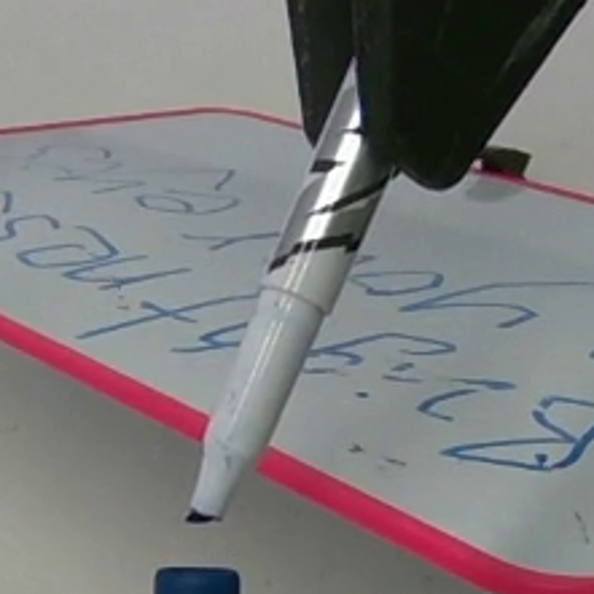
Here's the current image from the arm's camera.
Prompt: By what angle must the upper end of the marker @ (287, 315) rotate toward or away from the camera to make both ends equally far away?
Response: Turn it 3° toward the camera

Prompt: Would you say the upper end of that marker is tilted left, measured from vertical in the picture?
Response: No

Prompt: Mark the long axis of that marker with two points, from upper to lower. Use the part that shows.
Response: (382, 87) and (201, 524)

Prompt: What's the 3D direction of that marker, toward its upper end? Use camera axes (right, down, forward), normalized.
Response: (0.39, -0.92, 0.07)

